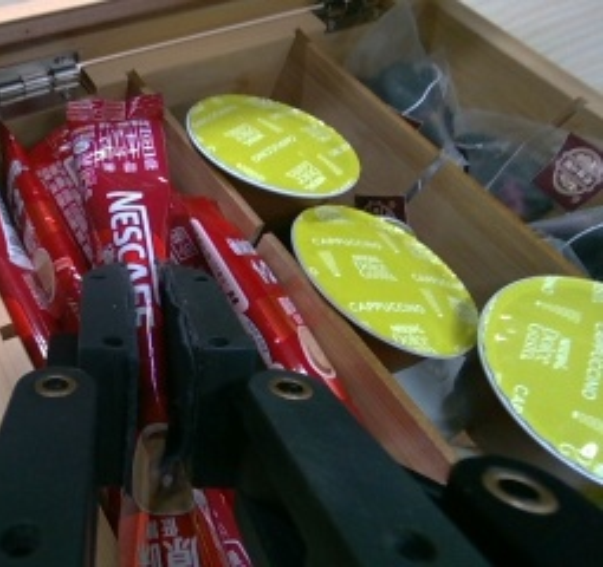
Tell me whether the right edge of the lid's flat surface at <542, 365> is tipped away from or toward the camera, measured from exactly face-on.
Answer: away
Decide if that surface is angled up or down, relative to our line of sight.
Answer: up
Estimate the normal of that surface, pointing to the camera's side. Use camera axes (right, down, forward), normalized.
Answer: (0.21, -0.59, -0.78)
